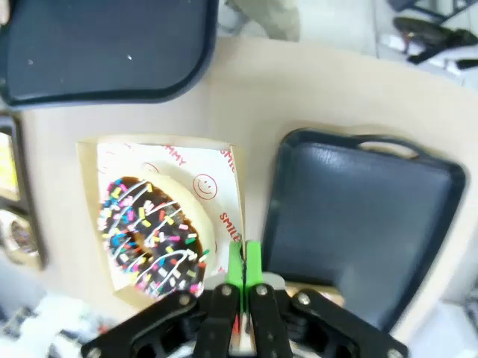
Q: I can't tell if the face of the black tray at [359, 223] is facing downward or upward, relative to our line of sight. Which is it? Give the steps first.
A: Normal (right, down, forward): x=-0.16, y=0.34, z=-0.93
Result: Down.
